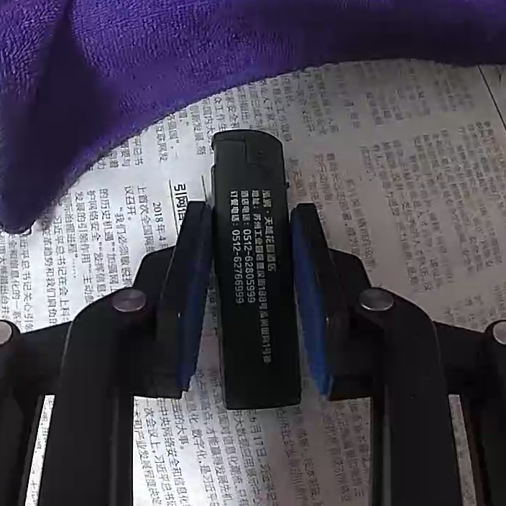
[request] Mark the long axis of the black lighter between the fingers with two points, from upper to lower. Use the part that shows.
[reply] [245, 129] and [265, 409]
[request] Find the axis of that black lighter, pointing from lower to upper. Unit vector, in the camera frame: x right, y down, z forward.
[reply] x=-0.07, y=-0.99, z=0.13
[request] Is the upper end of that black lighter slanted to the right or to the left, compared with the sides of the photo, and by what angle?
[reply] To the left by 4°
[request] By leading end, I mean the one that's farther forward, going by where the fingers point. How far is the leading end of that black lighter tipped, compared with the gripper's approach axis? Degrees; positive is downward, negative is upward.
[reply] -48
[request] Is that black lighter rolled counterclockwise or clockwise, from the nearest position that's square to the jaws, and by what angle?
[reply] Counterclockwise by 5°
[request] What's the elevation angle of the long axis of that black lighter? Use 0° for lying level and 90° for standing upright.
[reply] 1°
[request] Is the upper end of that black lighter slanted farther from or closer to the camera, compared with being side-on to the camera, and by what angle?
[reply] Farther from the camera by 6°
